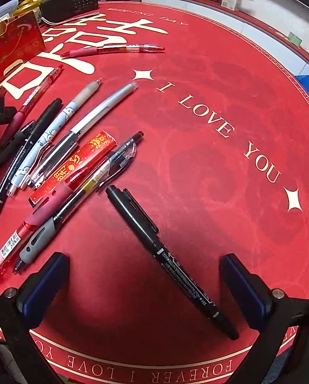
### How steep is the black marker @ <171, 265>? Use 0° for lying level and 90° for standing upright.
1 deg.

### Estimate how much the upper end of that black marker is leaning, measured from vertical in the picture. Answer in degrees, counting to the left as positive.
39

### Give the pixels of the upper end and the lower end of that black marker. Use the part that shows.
<109, 185> and <235, 340>

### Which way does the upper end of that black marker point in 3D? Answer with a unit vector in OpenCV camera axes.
(-0.62, -0.76, 0.19)

